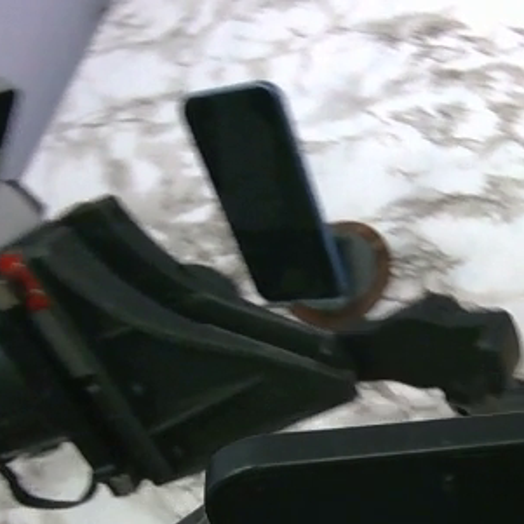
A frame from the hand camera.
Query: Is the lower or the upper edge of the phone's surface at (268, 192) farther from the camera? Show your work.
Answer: Normal (right, down, forward): [-0.42, 0.49, -0.76]
Result: lower
